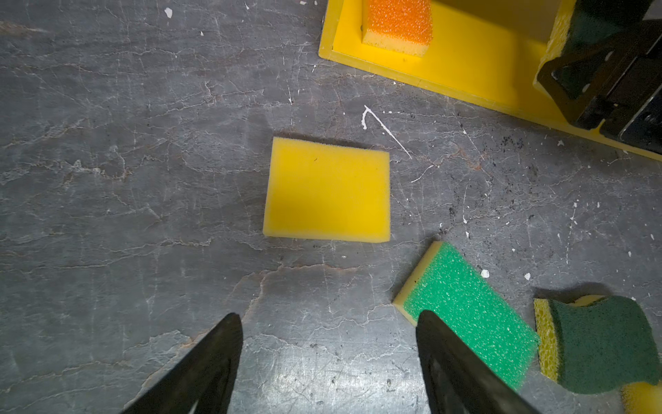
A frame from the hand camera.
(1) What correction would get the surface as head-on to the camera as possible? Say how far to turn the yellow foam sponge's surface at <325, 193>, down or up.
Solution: Turn it 13 degrees down
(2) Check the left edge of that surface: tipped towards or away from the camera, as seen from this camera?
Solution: Towards the camera
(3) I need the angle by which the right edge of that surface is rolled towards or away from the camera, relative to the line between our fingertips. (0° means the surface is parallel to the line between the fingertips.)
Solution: 12 degrees away from the camera
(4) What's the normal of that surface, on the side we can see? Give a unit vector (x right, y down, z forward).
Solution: [0.23, -0.17, -0.96]
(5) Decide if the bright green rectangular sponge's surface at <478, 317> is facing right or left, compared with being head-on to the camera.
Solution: Right
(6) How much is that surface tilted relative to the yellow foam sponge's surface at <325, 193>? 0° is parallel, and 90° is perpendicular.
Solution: 1 degree
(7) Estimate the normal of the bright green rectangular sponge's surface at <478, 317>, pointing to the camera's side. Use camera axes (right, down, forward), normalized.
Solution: [0.21, -0.17, -0.96]
